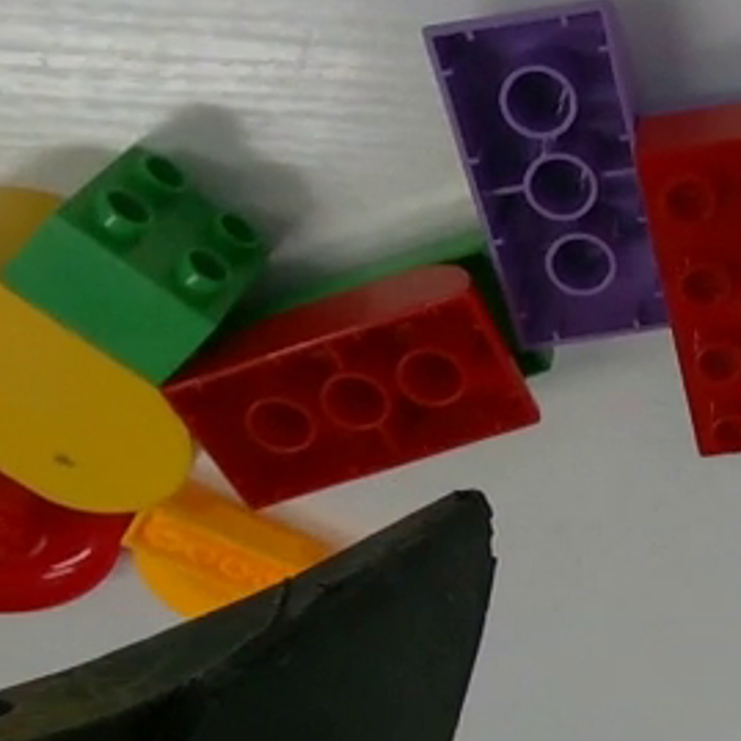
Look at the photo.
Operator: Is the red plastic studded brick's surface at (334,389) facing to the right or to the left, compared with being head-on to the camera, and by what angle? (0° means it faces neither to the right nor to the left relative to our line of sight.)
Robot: to the left by 17 deg
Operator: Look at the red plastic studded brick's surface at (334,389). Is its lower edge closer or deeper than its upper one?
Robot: deeper
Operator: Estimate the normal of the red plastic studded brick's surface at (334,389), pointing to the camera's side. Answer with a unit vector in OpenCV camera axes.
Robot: x=-0.23, y=0.51, z=-0.83
